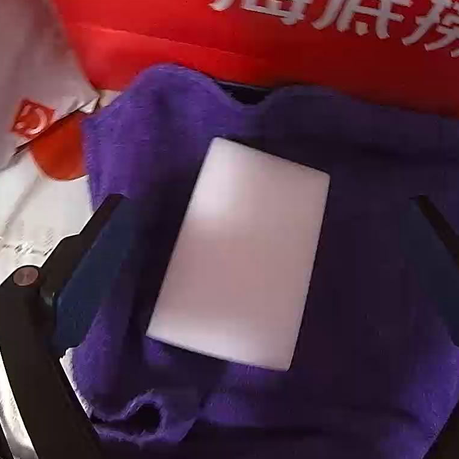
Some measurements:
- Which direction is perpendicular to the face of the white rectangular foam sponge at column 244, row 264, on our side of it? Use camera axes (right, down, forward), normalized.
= x=0.18, y=-0.15, z=-0.97
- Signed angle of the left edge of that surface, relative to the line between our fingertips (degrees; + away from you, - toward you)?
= -15
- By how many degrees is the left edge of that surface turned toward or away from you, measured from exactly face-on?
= Toward me by 12 deg
